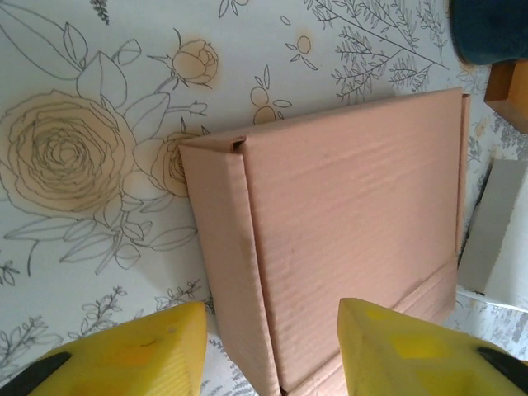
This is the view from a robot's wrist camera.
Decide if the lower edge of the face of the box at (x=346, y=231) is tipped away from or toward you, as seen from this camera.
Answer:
away
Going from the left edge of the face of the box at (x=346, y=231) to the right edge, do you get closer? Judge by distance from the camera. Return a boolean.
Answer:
false
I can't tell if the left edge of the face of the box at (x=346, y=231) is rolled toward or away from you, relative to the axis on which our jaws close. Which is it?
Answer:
toward
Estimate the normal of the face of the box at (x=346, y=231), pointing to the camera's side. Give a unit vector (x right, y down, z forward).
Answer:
x=0.59, y=0.16, z=-0.79
